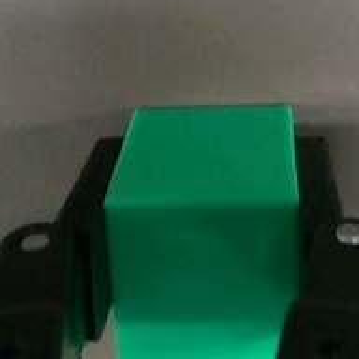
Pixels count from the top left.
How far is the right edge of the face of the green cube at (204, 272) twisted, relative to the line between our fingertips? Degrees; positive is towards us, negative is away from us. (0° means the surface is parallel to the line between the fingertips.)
1

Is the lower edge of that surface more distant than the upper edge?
yes

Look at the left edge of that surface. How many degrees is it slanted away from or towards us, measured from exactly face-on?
away from us by 5 degrees

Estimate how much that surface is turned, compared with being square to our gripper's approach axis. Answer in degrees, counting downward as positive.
4

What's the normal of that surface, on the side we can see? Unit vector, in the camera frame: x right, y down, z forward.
(-0.11, 0.51, -0.86)

